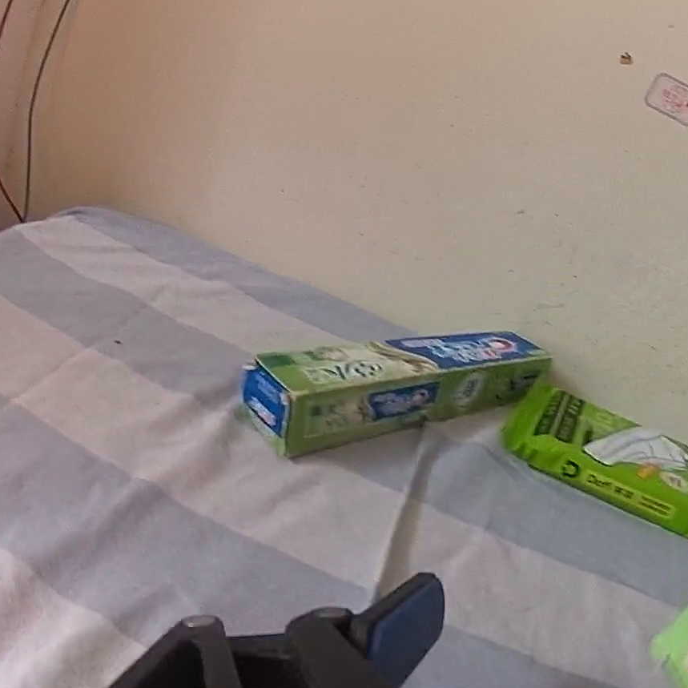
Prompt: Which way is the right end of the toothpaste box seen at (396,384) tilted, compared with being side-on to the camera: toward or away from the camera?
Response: away

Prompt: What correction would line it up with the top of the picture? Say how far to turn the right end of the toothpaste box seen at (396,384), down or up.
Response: turn it 11° down

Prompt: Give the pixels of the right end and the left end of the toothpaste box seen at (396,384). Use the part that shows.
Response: (550,357) and (245,416)

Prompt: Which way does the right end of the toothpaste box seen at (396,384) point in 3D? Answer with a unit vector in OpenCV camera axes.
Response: x=0.78, y=-0.08, z=0.62

